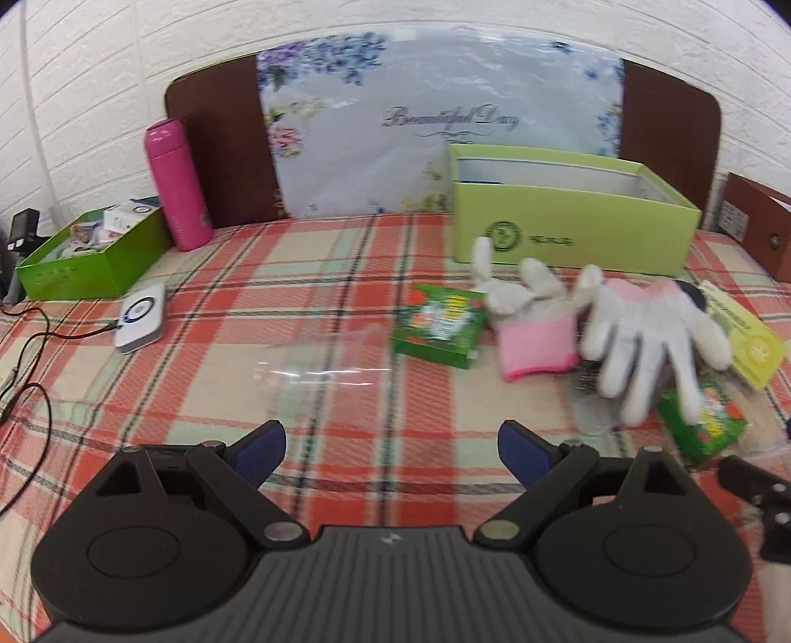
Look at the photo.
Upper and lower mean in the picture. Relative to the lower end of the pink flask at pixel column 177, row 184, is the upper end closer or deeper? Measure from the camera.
closer

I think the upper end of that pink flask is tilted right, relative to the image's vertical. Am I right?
no

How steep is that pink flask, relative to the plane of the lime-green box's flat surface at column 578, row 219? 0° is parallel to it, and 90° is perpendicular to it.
2 degrees

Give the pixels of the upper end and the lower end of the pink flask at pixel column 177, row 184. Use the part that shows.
column 160, row 121 and column 197, row 247

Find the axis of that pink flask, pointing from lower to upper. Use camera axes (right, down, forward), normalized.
x=-0.04, y=-0.75, z=-0.66

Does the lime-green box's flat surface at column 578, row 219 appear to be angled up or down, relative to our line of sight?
down

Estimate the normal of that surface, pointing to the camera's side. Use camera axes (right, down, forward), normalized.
x=-0.11, y=0.68, z=-0.73

